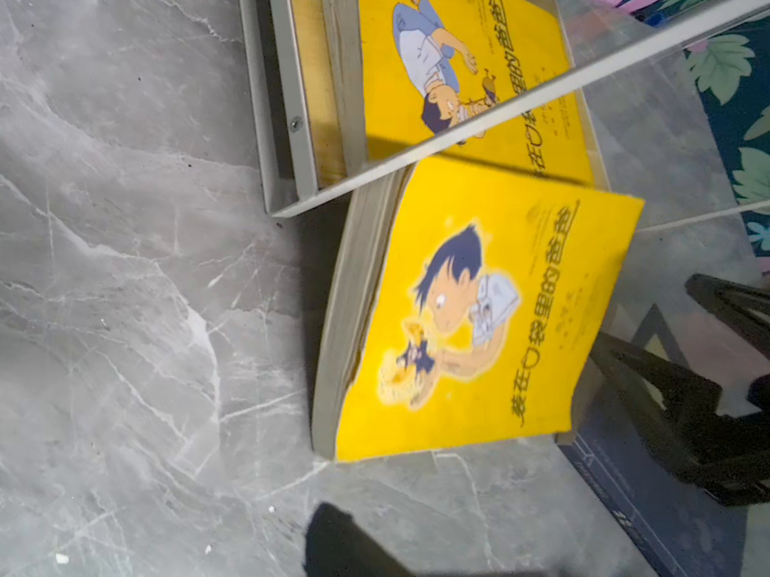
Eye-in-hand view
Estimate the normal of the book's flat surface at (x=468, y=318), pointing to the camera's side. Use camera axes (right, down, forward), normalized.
x=0.80, y=0.21, z=-0.57
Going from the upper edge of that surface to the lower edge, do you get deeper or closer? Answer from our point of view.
Deeper
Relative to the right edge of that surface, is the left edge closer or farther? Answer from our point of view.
Closer
